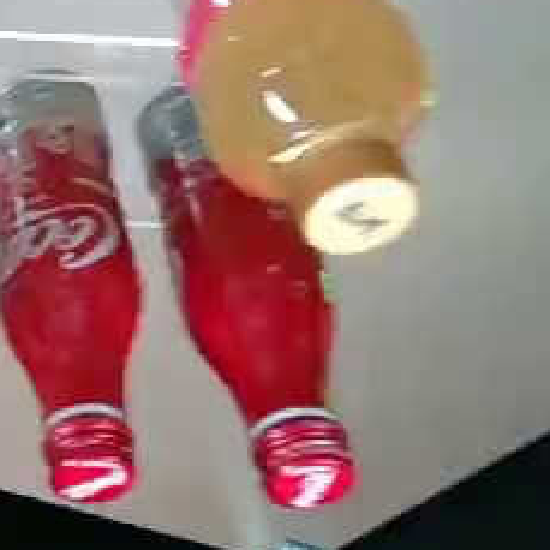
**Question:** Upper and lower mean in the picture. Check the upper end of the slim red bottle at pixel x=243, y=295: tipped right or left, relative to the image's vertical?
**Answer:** left

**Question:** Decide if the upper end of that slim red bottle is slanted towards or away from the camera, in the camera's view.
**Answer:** away

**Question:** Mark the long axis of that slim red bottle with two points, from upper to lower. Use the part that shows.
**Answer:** x=153, y=97 and x=337, y=501

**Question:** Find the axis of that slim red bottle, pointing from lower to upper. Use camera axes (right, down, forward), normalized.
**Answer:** (-0.35, -0.74, 0.57)

